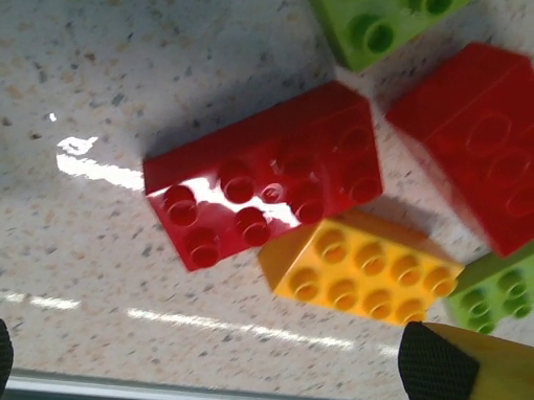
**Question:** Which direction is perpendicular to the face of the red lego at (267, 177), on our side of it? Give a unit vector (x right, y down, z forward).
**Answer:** (0.28, 0.47, -0.84)

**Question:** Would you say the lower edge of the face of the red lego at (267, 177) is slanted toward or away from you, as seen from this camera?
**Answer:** away from me

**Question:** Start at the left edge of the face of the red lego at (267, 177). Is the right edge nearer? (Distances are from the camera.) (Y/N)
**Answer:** N

